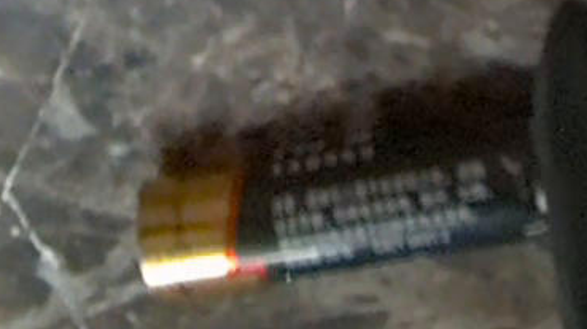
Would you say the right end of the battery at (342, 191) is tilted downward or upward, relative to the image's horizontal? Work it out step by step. Ends: right (551, 147); left (137, 235)
Result: Up.
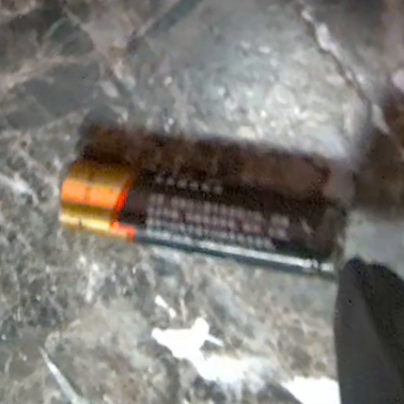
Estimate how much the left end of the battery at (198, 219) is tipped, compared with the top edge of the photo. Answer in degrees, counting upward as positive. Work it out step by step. Ends: left (60, 191); right (343, 247)
Result: 11
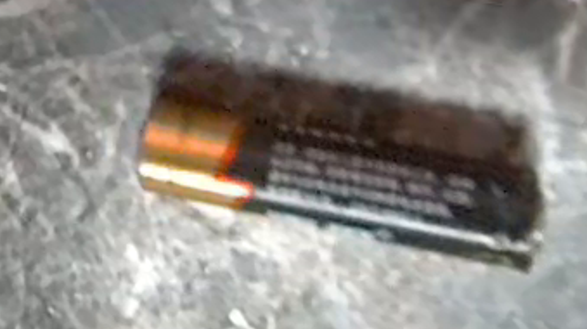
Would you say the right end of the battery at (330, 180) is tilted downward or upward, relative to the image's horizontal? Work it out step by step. Ends: right (539, 226); left (141, 139)
Result: Down.
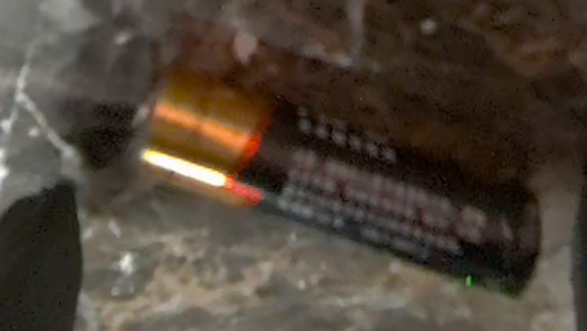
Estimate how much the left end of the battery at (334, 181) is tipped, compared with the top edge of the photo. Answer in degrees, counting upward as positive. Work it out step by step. Ends: left (144, 110); right (537, 255)
Result: 20
